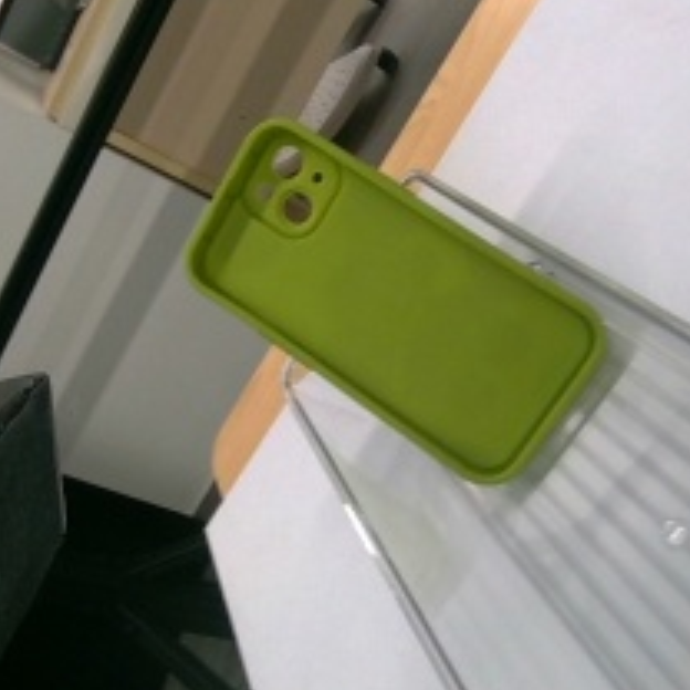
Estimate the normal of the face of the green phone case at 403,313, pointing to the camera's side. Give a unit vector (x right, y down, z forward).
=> (-0.27, 0.08, -0.96)
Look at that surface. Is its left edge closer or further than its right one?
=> Further
